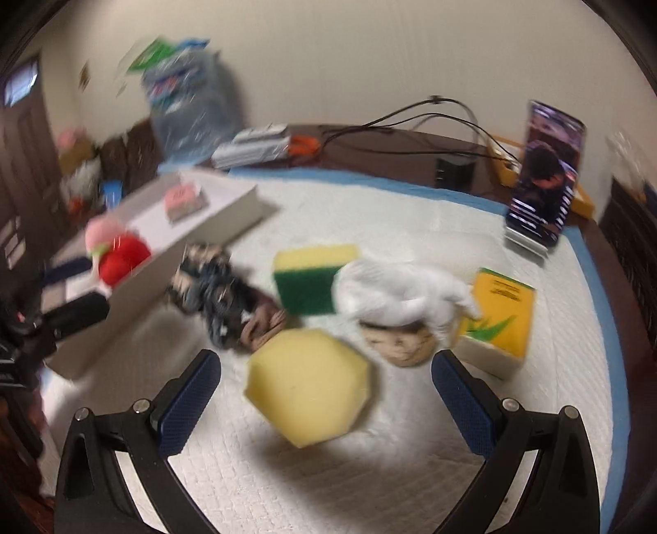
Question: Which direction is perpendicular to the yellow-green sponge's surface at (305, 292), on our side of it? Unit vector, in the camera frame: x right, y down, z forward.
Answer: x=-0.01, y=0.59, z=-0.81

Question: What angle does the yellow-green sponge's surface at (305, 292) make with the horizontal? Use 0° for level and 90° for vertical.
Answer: 83 degrees

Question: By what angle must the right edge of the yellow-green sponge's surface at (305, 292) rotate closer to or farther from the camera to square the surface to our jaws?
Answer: turn it farther from the camera by 1 degree

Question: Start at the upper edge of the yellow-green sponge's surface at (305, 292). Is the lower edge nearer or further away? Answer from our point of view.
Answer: further away

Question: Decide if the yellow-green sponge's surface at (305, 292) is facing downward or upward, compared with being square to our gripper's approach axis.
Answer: down

